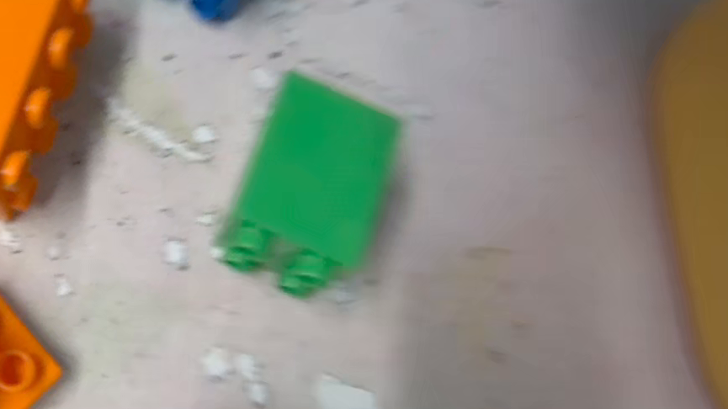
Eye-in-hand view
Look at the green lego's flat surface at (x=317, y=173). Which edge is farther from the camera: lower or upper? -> Upper.
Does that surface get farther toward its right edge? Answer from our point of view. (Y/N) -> Y
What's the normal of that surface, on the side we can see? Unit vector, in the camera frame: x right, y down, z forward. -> [0.39, -0.26, -0.88]
